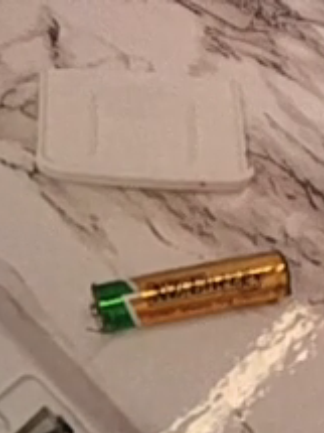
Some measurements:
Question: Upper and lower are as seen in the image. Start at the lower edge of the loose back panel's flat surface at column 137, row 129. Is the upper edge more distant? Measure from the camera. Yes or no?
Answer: yes

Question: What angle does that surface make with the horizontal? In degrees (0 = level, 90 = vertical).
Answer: 1°

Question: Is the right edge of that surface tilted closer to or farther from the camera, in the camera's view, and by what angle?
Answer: 6° farther from the camera

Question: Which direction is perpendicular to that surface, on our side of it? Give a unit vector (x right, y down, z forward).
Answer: [0.13, -0.48, -0.87]

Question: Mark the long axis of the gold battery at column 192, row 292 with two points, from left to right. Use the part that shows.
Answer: column 94, row 314 and column 290, row 272

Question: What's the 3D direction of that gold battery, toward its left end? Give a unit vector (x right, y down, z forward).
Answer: [-0.94, 0.21, -0.26]

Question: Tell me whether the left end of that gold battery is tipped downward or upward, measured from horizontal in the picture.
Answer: downward

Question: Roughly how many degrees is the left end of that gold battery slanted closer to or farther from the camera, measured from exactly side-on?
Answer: 16° closer to the camera

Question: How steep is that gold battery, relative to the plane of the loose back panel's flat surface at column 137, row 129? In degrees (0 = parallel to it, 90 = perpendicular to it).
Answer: 0°

